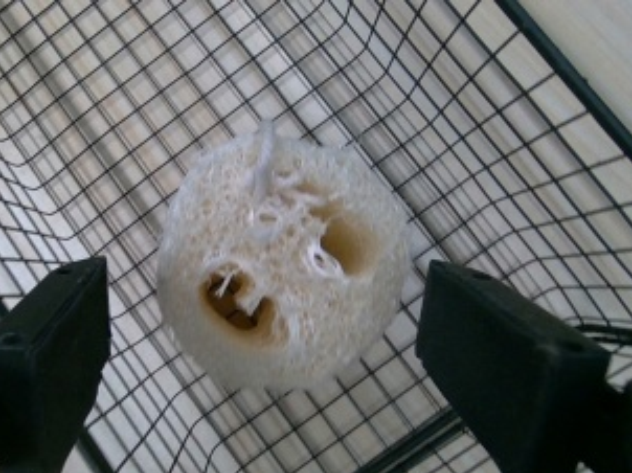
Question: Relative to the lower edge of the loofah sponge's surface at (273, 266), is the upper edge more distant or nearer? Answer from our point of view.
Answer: Nearer

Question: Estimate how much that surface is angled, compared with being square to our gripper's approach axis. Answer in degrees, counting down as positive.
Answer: -10

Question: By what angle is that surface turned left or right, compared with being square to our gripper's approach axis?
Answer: 1 deg right

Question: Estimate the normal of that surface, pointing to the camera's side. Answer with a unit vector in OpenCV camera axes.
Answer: [0.22, 0.11, -0.97]

